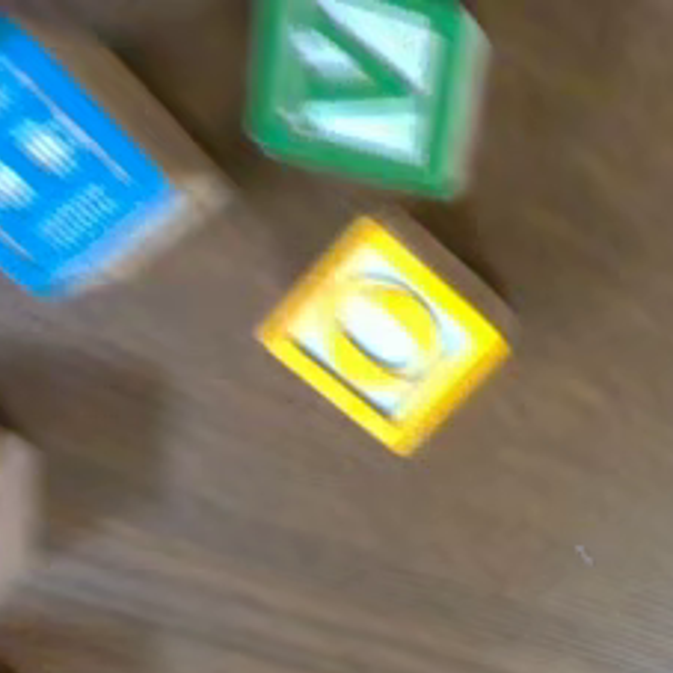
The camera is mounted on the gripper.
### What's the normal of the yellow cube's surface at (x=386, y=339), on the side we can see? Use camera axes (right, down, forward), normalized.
[-0.22, 0.20, -0.95]

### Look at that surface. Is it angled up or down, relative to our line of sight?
down

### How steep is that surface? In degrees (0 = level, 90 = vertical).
1 degree

